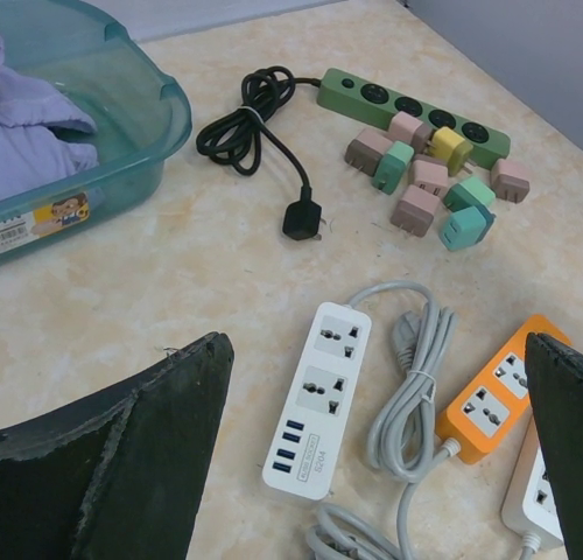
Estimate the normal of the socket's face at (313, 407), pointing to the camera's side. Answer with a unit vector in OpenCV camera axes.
(0.11, -0.56, -0.82)

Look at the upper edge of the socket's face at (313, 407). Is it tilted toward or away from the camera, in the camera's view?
Away

